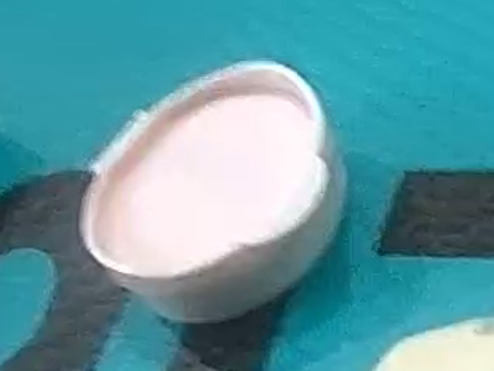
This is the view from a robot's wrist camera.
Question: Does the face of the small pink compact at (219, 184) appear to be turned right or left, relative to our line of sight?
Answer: Left.

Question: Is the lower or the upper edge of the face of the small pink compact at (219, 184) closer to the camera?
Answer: The lower edge.

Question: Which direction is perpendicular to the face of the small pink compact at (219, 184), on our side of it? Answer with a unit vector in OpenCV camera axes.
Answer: (-0.48, -0.65, -0.58)

